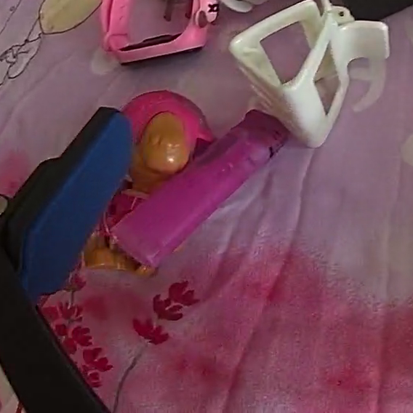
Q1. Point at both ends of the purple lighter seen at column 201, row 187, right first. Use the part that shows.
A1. column 275, row 118 and column 125, row 253

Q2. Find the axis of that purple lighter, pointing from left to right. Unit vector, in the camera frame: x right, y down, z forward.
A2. [0.65, -0.63, 0.42]

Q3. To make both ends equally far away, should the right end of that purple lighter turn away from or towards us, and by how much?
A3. Turn it 28° towards us

